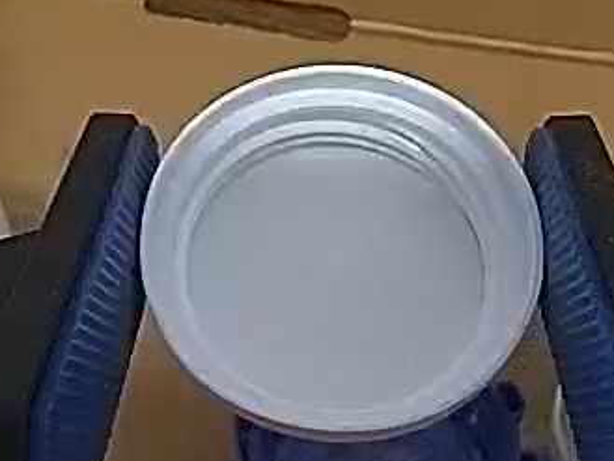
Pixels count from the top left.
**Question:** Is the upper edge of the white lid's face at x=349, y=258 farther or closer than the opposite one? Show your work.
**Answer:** Normal (right, down, forward): x=-0.01, y=-0.35, z=-0.94
Result: farther

